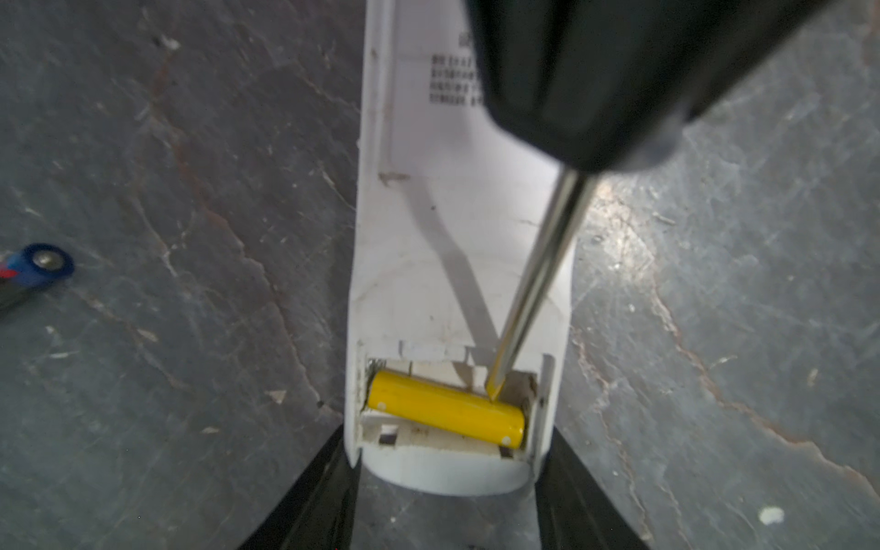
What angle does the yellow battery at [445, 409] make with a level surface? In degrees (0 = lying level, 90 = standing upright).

4 degrees

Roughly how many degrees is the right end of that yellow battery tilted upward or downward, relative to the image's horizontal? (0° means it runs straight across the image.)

down by 15 degrees

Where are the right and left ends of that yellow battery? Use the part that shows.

[524, 430] and [370, 388]

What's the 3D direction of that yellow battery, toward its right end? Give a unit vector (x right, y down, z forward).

[0.97, 0.24, -0.04]

